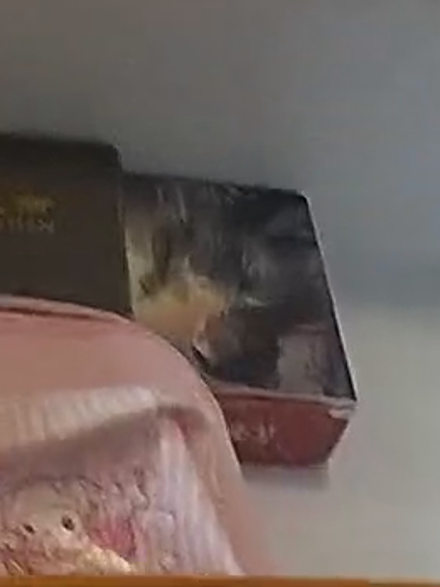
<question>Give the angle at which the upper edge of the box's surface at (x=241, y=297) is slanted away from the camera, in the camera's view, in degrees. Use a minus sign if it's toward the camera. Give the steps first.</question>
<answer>Normal (right, down, forward): [0.29, -0.73, -0.62]
Result: 50</answer>
